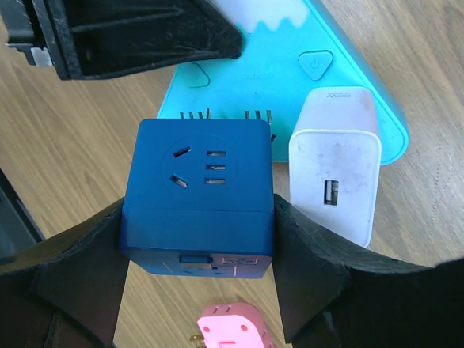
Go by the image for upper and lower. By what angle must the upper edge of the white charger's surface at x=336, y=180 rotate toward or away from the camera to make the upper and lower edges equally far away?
Turn it 30 degrees away from the camera
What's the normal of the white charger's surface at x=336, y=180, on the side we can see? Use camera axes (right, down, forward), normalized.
x=-0.32, y=0.48, z=-0.81
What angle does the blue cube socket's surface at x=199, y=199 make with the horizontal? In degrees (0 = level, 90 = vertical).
50 degrees
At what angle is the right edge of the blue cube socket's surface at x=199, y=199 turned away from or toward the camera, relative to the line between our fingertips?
1 degree toward
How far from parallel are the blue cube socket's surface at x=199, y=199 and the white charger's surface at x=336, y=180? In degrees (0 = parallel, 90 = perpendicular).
60 degrees
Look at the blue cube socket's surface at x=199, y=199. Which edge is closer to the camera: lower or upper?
Lower
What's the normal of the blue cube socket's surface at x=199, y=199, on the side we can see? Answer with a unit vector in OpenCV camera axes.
x=0.03, y=-0.44, z=-0.90
